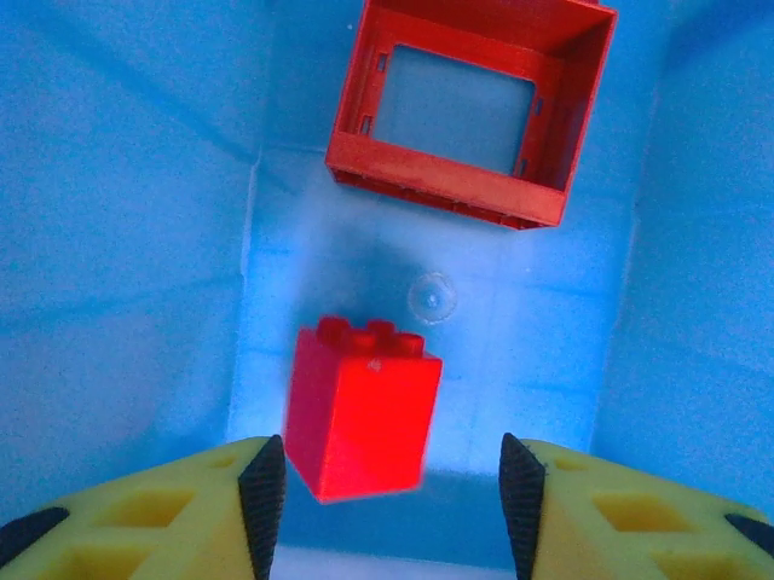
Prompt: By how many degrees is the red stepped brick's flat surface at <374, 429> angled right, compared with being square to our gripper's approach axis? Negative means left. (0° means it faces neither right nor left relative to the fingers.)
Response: 23

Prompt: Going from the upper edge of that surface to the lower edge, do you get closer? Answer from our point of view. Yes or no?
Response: no

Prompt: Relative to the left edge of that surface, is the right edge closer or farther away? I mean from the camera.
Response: farther away

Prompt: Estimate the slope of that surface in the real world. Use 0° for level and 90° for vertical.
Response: 20 degrees

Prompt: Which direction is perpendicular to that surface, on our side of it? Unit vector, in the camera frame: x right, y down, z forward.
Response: (0.35, 0.12, -0.93)

